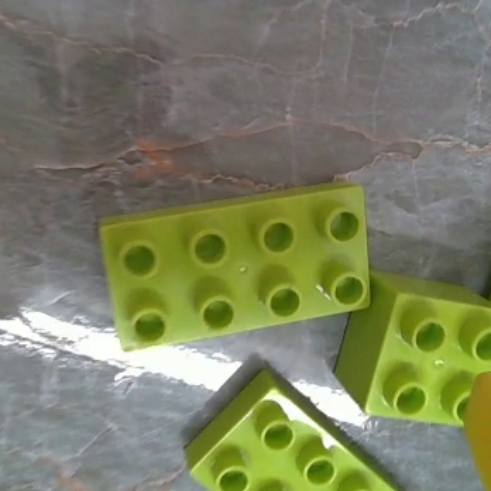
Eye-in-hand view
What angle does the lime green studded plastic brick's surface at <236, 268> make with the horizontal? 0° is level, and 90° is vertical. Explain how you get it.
Normal (right, down, forward): (0.24, 0.23, -0.94)
Up: (0.24, 0.26, -0.94)
Result: 2 degrees
